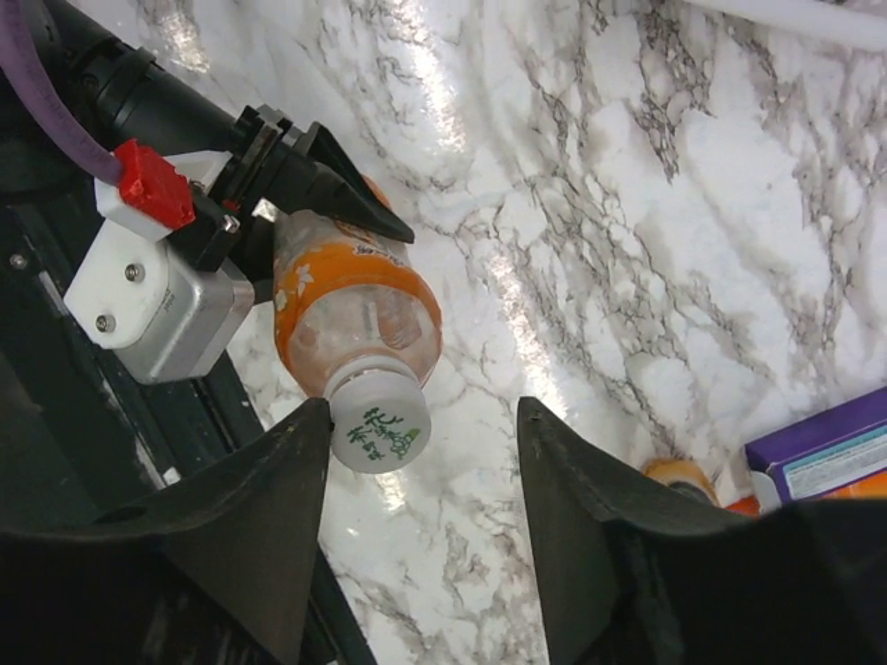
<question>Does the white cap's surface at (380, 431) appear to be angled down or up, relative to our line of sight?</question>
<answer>Down</answer>
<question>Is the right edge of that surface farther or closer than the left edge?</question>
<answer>Farther</answer>
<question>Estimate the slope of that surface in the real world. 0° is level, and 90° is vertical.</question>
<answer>21°</answer>
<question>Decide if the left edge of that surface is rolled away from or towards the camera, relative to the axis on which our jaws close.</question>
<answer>Towards</answer>
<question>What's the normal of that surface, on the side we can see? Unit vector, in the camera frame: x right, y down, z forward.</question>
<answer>[0.30, 0.46, -0.84]</answer>
